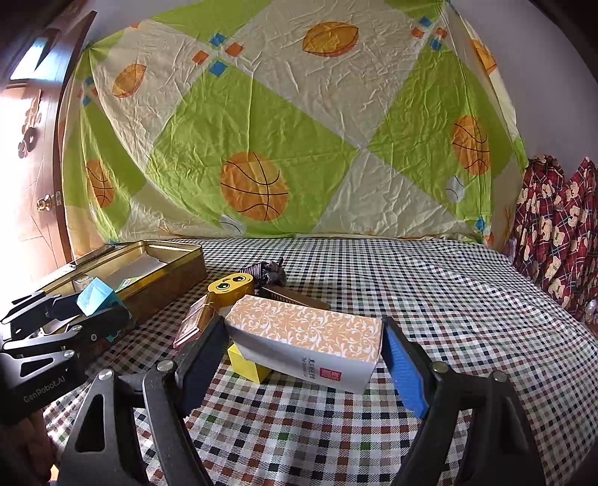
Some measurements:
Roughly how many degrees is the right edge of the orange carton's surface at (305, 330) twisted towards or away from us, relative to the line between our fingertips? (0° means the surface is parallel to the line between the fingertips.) 4 deg towards us
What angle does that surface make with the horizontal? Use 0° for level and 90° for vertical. 16 deg
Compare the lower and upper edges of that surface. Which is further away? The upper edge
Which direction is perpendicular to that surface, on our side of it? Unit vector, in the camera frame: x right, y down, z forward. x=-0.07, y=-0.83, z=-0.55
